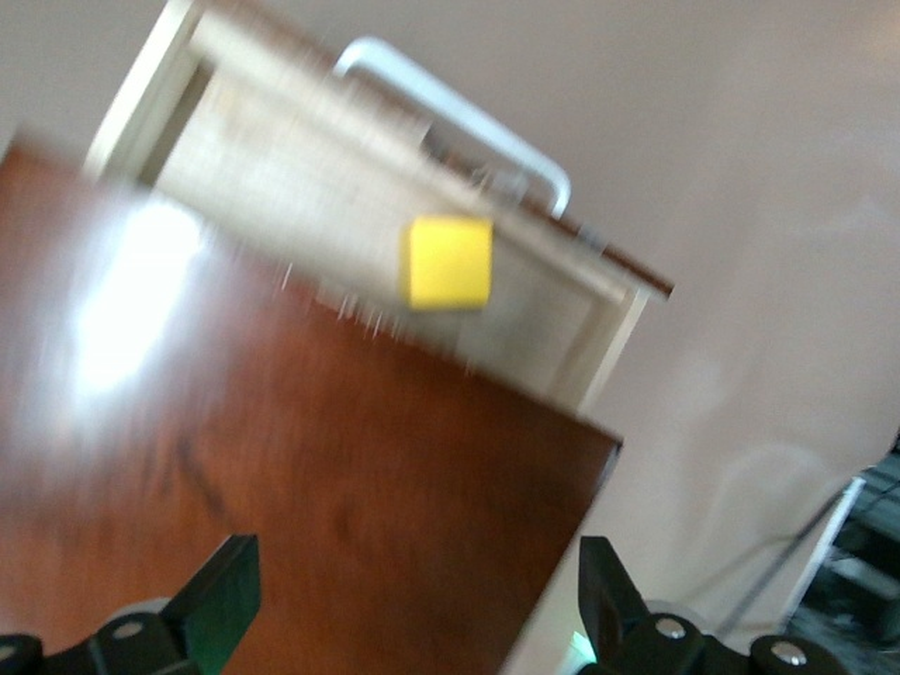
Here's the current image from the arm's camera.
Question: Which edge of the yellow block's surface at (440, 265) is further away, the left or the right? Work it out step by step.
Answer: Normal (right, down, forward): (0.26, 0.20, -0.95)
Result: The right edge.

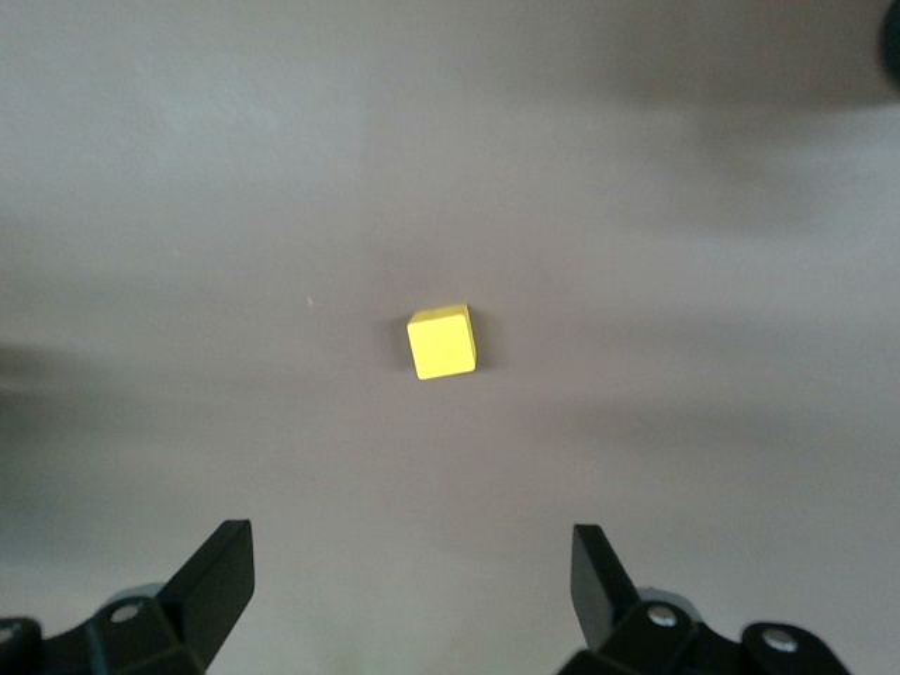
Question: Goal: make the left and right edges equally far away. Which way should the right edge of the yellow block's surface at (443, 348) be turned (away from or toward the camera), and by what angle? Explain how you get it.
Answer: Normal (right, down, forward): (-0.04, 0.23, -0.97)
Result: Turn it 3° away from the camera.

